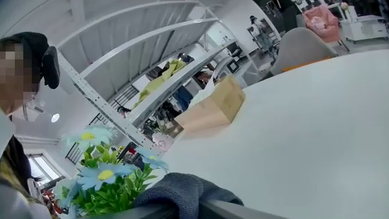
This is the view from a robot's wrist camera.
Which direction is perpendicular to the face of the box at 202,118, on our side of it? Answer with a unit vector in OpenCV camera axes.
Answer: (-0.54, 0.64, -0.55)
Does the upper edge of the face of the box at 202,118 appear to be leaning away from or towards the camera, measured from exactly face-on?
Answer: Towards the camera
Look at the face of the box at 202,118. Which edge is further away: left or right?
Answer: The left edge
